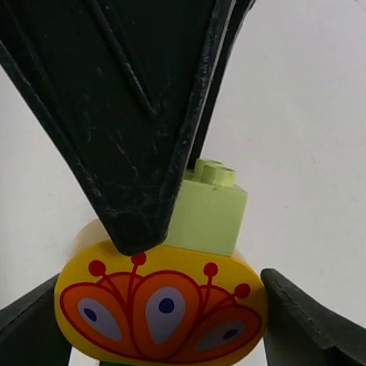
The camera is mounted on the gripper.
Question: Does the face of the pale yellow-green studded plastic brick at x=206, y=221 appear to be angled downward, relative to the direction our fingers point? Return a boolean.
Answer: False

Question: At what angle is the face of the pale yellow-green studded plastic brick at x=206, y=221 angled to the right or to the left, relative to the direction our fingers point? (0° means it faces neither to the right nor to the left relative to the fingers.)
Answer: Right by 11°

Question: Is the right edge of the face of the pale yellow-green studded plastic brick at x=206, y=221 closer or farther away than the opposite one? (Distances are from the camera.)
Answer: Farther away

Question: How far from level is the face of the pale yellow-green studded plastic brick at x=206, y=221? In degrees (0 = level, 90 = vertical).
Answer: 34°

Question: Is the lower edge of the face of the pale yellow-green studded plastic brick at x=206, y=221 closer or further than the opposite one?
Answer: Further

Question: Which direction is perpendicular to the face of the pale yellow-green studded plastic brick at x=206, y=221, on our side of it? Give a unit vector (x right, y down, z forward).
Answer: [0.15, 0.11, -0.98]

